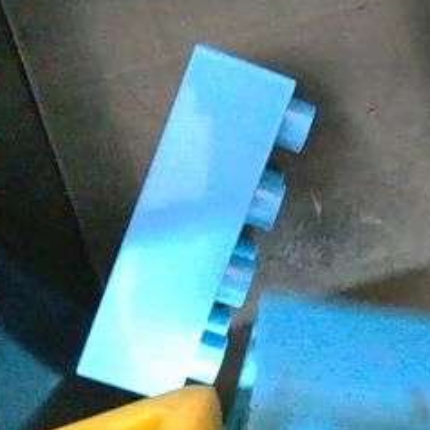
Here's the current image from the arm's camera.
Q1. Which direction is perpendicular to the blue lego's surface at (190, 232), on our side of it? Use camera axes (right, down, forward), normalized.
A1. (-0.08, 0.16, -0.98)

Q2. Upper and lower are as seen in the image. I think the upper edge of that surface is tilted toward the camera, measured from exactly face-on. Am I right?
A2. yep

